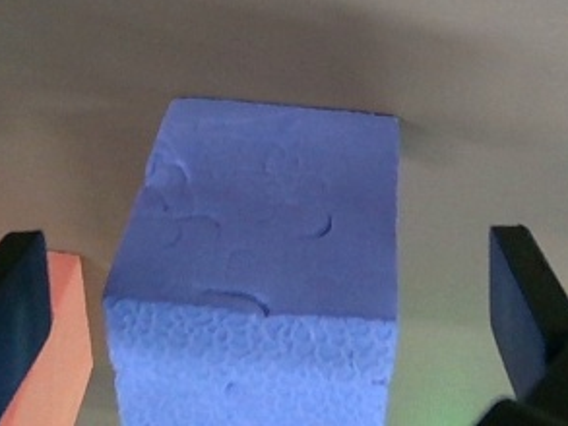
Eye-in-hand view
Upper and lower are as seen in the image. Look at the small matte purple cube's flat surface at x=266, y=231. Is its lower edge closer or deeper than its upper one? closer
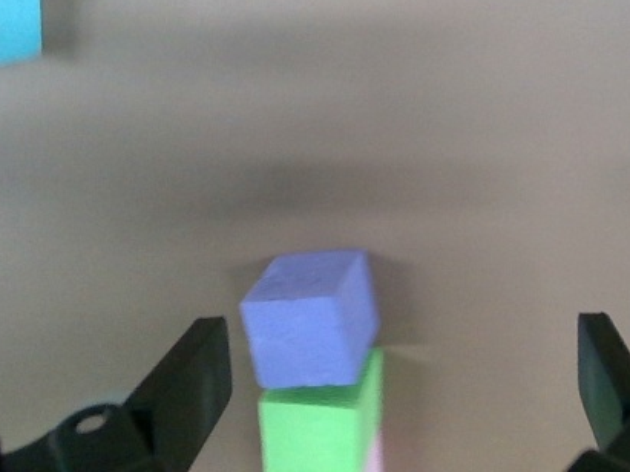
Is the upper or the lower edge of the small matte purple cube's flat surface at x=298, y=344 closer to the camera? the upper edge
